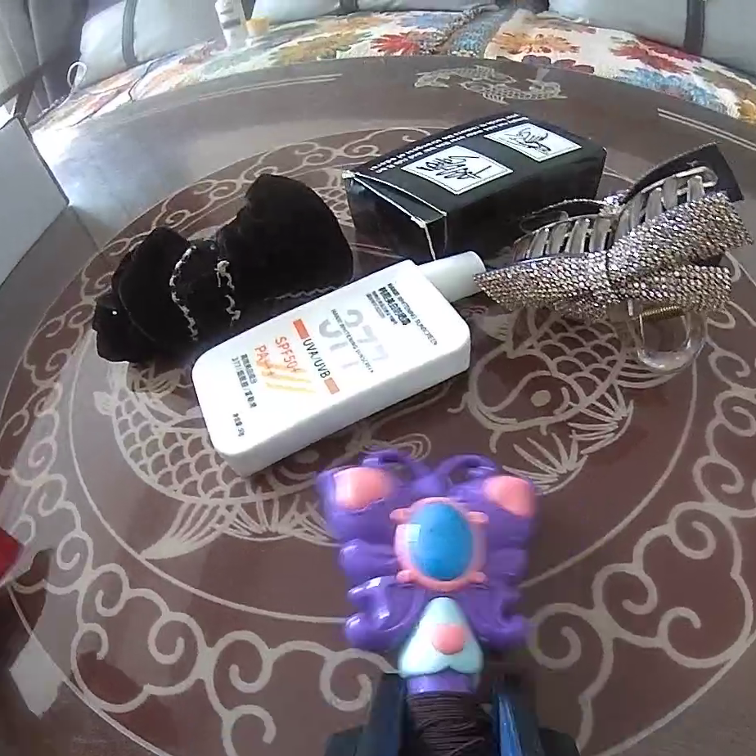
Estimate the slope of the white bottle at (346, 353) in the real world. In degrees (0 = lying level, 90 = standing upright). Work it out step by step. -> Ends: right (491, 281); left (209, 438)
Axis, left to right (right, down, forward): [0.85, -0.49, 0.21]
Up: [-0.14, -0.60, -0.78]
Result: 1 deg
